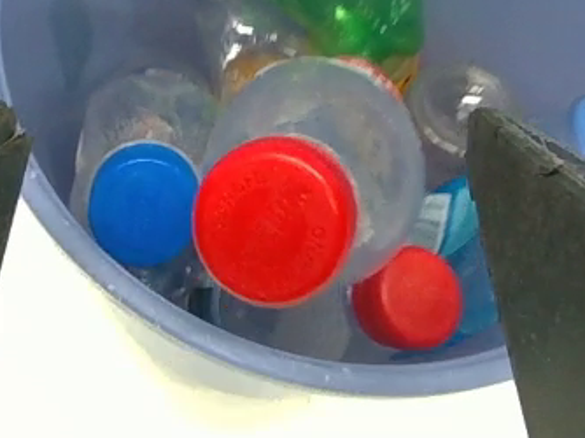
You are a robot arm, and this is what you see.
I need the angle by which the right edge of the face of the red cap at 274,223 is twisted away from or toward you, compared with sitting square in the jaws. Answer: toward by 6 degrees
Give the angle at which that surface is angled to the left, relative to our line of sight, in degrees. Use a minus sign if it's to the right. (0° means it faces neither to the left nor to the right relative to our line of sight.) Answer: 6
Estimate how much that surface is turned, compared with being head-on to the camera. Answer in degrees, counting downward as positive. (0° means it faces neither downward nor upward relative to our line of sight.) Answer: 14
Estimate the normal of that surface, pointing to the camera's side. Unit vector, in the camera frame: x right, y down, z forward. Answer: x=-0.08, y=0.24, z=-0.97
